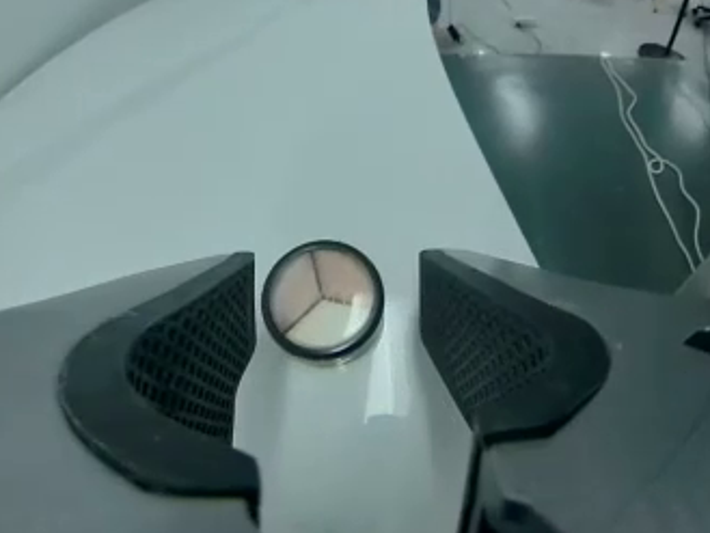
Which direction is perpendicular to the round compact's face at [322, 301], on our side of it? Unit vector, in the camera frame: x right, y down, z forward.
[-0.07, -0.36, -0.93]
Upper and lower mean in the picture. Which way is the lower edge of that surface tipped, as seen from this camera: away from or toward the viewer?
toward the viewer
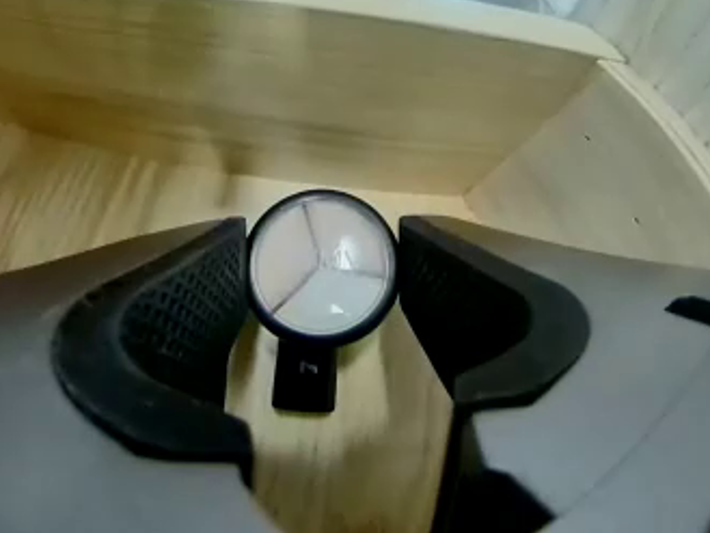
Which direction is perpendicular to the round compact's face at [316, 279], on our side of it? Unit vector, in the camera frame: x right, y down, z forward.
[0.09, 0.02, -1.00]
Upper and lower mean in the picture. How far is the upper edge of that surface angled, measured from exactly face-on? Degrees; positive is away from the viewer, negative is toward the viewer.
-3
